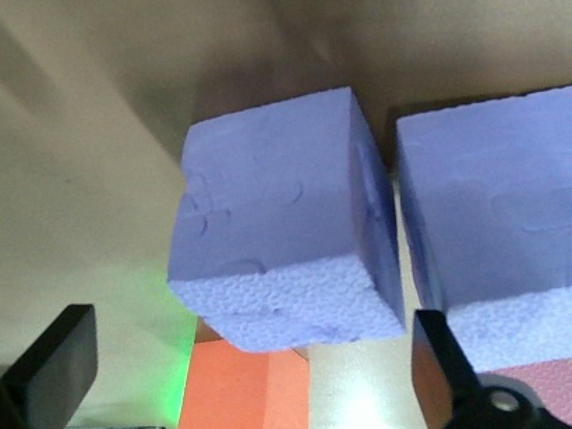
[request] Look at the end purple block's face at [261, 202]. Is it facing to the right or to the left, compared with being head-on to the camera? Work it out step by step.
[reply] Normal (right, down, forward): (-0.35, -0.47, -0.81)
Result: left
